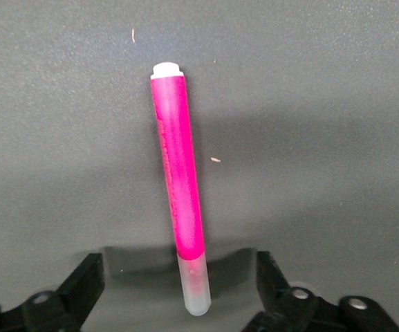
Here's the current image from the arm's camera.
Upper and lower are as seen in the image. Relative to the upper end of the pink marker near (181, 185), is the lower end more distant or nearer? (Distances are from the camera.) More distant.
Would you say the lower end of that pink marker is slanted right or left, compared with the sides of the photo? Right.
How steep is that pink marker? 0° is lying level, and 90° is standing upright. 1°.
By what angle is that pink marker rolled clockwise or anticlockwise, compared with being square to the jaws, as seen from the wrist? 6° anticlockwise.
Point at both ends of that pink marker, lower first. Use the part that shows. (200, 315) and (164, 62)
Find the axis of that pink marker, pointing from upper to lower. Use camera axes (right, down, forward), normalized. x=0.12, y=0.96, z=0.24
